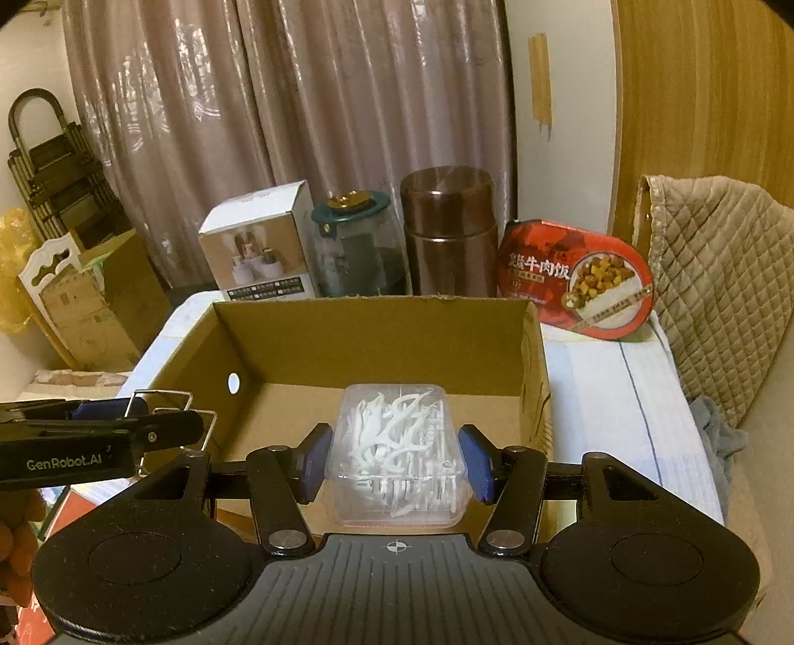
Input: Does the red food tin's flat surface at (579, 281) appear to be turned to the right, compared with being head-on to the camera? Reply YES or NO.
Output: NO
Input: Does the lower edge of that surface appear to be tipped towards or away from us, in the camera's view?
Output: Away from us.
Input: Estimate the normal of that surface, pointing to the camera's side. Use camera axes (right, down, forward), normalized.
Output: x=-0.57, y=0.36, z=-0.74
